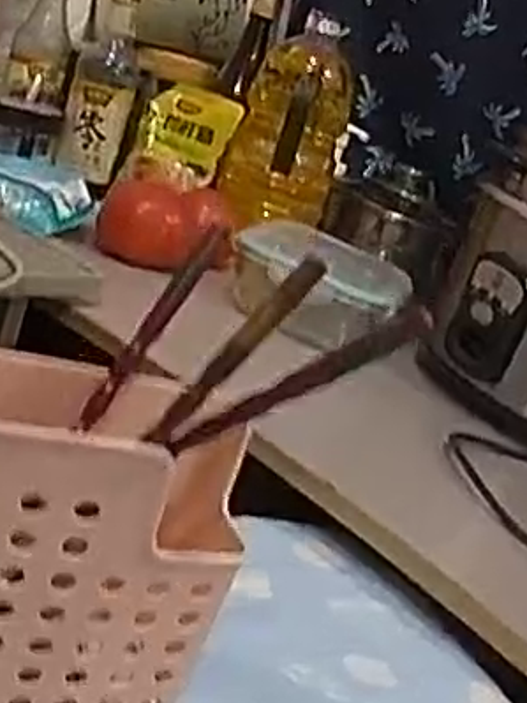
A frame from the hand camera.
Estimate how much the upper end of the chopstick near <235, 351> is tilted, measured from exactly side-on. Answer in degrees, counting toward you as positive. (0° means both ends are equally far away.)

4

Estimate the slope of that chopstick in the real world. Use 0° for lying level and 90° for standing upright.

65°

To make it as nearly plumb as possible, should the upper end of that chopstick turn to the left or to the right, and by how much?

Turn it left by 22°

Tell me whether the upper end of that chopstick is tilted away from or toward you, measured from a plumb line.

Away

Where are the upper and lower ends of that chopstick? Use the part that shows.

<320, 260> and <149, 443>

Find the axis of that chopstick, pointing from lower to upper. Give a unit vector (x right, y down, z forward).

(0.68, -0.73, -0.06)

